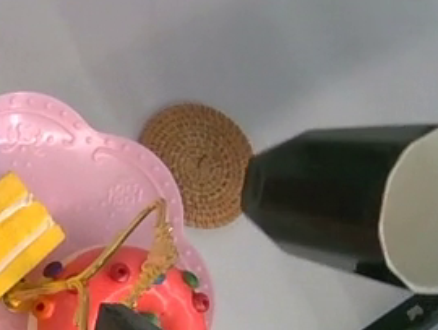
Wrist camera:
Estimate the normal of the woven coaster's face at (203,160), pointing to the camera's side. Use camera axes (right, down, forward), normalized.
[0.54, -0.26, -0.80]
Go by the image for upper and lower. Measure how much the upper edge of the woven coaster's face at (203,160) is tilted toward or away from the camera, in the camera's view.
Away from the camera by 18 degrees
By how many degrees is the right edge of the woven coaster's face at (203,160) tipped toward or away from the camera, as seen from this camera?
Away from the camera by 33 degrees
